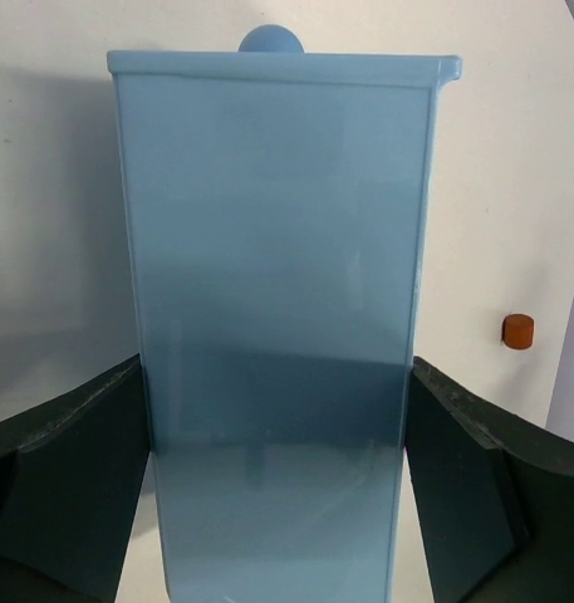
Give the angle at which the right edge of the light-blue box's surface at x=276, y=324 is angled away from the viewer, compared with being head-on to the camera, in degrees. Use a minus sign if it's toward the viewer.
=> -3
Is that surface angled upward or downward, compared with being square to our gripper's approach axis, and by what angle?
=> 30 degrees up
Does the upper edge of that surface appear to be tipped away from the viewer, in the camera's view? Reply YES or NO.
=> NO
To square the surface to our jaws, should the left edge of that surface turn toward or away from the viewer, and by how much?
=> 0 degrees
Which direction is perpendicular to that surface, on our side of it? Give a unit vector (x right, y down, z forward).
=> (-0.03, 0.34, -0.94)
